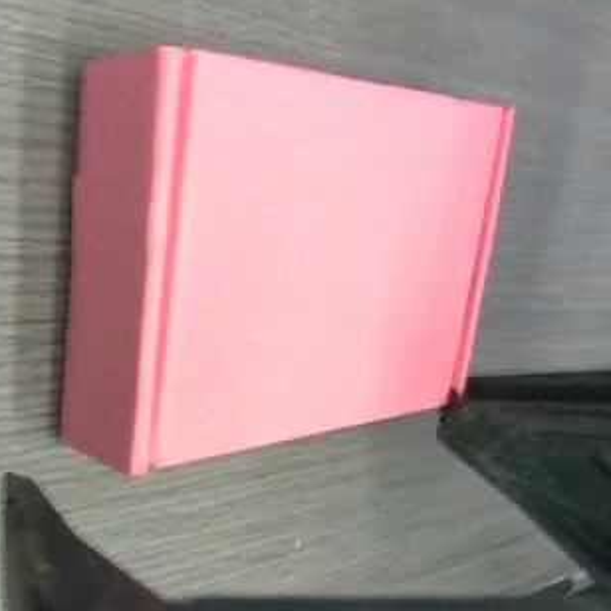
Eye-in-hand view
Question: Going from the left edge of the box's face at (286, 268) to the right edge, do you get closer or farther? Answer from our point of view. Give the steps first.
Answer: Normal (right, down, forward): [0.80, 0.15, -0.57]
Result: Farther

